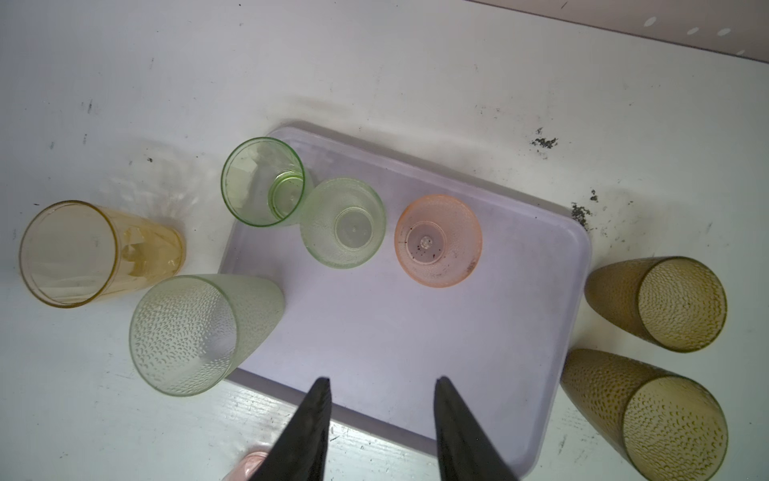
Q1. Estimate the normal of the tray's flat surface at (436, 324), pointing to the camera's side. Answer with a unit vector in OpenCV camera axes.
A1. (-0.02, -0.04, -1.00)

